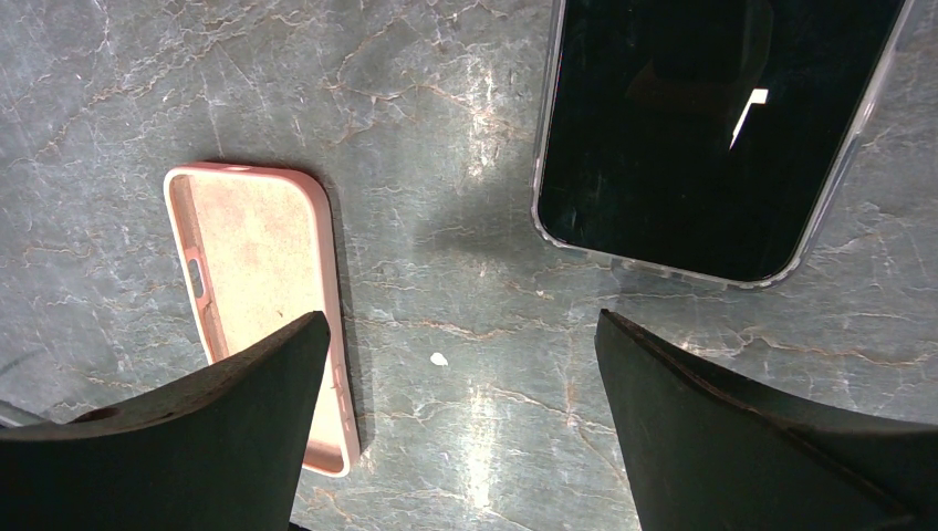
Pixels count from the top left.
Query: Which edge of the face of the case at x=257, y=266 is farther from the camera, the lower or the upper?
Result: lower
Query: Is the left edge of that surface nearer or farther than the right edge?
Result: farther
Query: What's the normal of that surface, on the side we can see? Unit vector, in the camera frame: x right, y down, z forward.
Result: [-0.34, 0.40, -0.85]
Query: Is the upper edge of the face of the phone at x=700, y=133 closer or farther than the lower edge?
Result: closer
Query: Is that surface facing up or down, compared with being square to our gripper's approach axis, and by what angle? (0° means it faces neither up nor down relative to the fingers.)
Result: up by 26°
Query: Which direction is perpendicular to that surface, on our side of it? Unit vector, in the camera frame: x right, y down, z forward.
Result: [-0.37, 0.39, -0.85]
